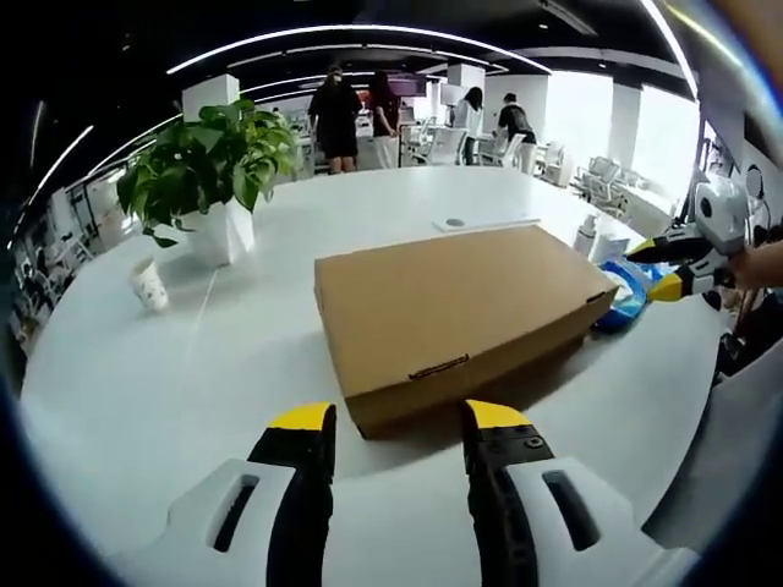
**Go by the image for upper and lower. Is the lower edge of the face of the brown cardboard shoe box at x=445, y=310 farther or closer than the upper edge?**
Closer

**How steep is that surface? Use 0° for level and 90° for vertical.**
1 deg

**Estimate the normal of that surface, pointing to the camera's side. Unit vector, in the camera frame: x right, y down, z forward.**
(-0.03, -0.76, -0.65)

